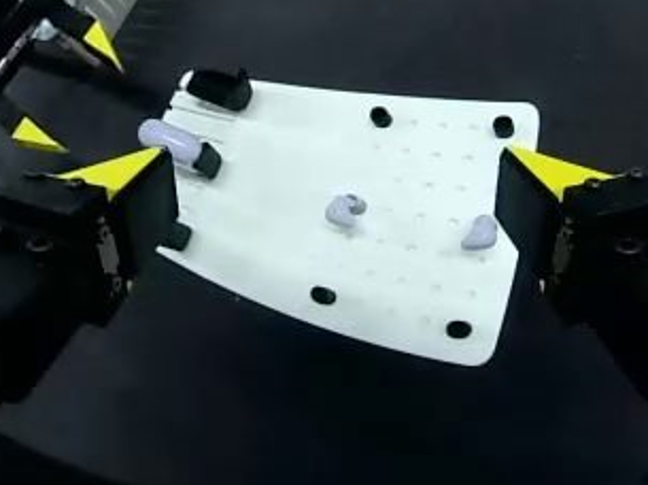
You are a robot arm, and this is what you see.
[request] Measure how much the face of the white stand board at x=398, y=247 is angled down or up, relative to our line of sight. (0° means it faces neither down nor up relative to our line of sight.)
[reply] 11 degrees up
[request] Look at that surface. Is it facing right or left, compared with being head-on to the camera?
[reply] left
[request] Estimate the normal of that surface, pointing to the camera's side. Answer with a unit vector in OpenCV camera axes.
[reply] [-0.41, -0.21, -0.89]
